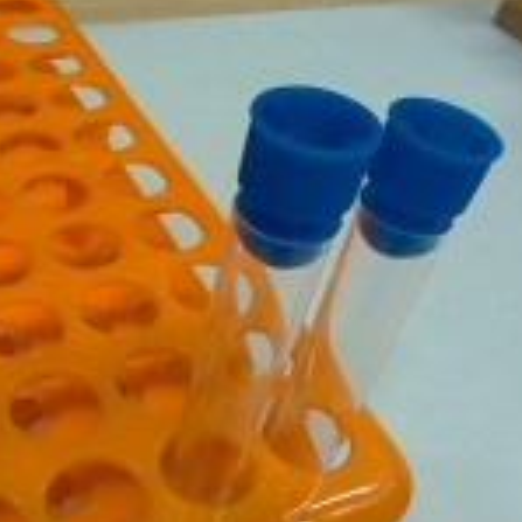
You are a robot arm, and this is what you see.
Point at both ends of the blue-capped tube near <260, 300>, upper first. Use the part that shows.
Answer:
<323, 90> and <198, 502>
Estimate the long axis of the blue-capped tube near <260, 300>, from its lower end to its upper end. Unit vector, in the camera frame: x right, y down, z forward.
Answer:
x=0.21, y=-0.73, z=-0.65
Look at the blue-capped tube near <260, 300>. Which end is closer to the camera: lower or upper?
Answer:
upper
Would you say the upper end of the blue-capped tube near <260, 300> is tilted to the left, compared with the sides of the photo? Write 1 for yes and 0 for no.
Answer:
0
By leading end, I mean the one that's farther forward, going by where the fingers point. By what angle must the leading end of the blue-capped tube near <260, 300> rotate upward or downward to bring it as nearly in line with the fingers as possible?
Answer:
turn it 61° up
